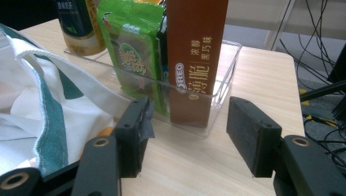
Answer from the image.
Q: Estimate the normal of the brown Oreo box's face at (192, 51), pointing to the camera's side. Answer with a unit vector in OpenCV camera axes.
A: x=-0.21, y=0.63, z=-0.75
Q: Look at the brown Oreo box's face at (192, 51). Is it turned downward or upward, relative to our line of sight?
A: down
